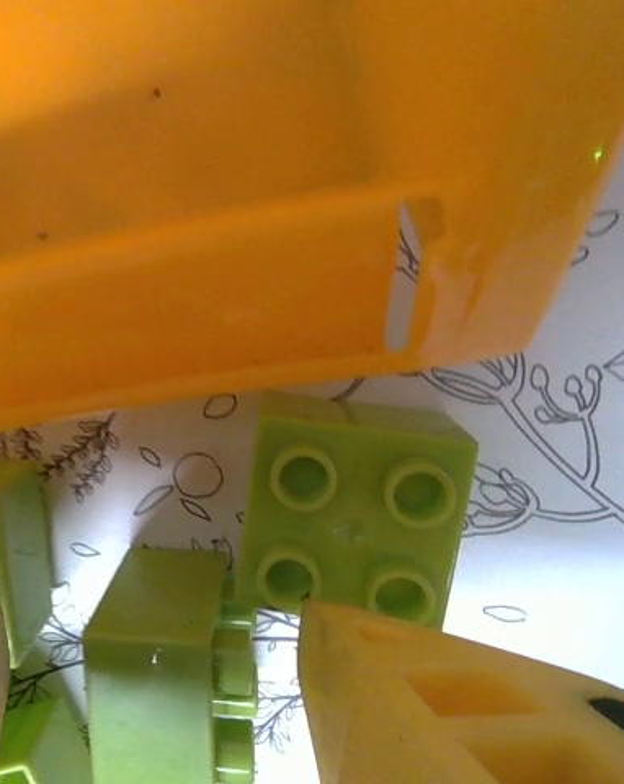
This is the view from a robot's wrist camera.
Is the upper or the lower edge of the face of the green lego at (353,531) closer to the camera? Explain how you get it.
Normal (right, down, forward): x=0.06, y=0.15, z=-0.99
Result: the upper edge
